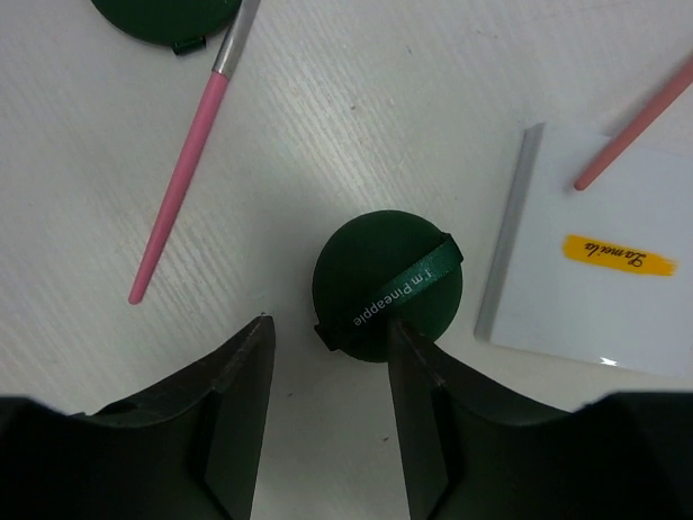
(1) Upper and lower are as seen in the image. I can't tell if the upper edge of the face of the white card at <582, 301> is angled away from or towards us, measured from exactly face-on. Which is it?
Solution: Towards.
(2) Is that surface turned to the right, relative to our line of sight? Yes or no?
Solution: Yes.
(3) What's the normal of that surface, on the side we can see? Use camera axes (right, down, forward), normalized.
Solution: [0.10, 0.13, -0.99]
